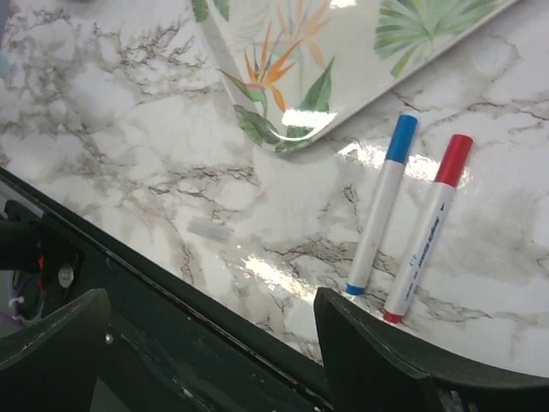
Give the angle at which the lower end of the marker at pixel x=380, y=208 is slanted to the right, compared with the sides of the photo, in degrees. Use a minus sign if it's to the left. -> -18
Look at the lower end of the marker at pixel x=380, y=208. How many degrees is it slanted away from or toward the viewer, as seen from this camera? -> 3 deg toward
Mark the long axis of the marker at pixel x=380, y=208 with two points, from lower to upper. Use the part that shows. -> x=352, y=295 and x=410, y=115
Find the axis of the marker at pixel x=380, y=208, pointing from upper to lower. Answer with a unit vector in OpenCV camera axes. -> (-0.27, 0.96, 0.01)
